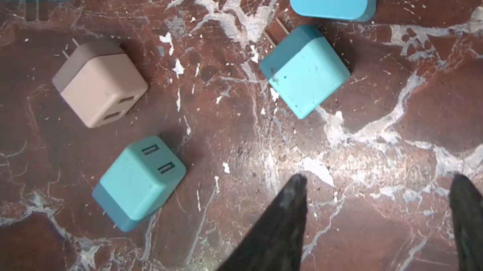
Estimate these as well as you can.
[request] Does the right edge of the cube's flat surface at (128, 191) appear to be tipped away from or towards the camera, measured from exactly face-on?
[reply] towards the camera
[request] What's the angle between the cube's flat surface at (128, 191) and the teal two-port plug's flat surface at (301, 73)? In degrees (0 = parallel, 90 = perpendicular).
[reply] 3°
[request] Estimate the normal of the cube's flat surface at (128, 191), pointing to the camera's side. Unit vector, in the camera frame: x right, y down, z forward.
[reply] [-0.51, 0.29, -0.81]
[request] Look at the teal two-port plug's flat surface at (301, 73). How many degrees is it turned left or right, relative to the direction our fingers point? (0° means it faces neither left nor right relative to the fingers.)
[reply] left by 7°
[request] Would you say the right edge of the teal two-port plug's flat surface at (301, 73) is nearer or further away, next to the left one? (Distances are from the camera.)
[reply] nearer
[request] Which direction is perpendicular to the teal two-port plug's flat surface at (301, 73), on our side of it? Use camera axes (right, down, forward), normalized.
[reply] [-0.50, 0.33, -0.80]
